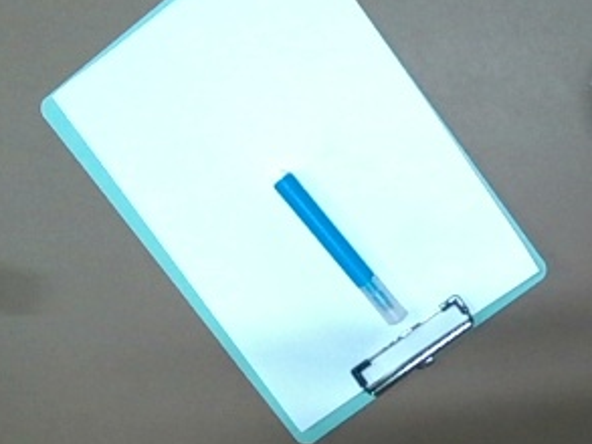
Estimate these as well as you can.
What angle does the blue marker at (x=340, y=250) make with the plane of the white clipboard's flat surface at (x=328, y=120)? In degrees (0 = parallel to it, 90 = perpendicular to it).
4°.
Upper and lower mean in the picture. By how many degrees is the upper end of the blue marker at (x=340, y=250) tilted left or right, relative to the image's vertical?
Left by 40°.
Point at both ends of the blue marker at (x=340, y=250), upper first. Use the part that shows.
(x=280, y=178) and (x=399, y=321)
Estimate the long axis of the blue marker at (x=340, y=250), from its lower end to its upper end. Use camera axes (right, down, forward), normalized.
(-0.64, -0.77, 0.01)
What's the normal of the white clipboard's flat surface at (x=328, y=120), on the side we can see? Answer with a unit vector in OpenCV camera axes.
(-0.17, 0.04, -0.98)
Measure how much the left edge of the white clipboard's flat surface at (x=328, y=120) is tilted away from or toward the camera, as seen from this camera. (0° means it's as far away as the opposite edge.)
Away from the camera by 8°.
